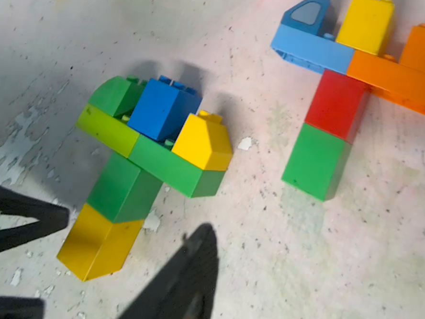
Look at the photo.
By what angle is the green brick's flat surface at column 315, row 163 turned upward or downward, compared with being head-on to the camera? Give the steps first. Normal (right, down, forward): (-0.52, -0.09, -0.85)
Result: up by 3 degrees
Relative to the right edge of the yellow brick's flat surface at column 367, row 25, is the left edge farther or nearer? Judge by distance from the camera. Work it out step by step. Normal (right, down, forward): (-0.54, -0.08, -0.84)
Result: farther
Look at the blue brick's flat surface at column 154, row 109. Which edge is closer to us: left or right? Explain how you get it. Normal (right, down, forward): (-0.51, -0.06, -0.86)
Result: right
